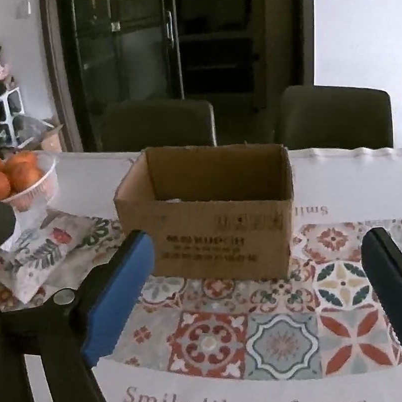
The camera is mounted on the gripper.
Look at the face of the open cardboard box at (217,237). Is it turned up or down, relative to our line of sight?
Down.
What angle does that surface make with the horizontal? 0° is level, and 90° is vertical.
89 degrees.
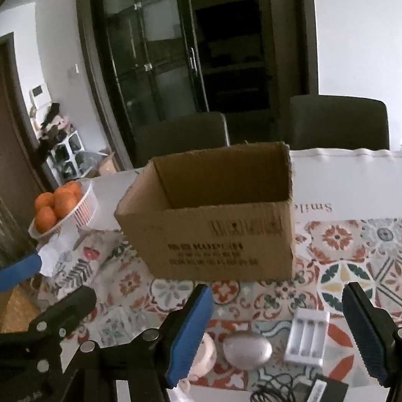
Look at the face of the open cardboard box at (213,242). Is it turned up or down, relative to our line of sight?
Down.
